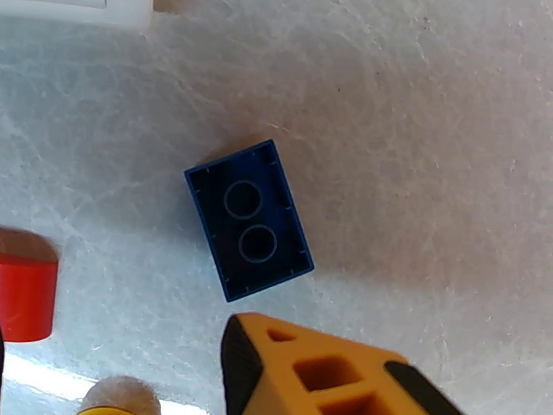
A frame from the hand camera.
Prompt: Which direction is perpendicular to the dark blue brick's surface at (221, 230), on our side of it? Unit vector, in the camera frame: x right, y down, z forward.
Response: x=0.17, y=0.07, z=-0.98

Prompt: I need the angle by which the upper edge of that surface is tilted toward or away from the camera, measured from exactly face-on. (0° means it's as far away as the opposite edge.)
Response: 7° toward.

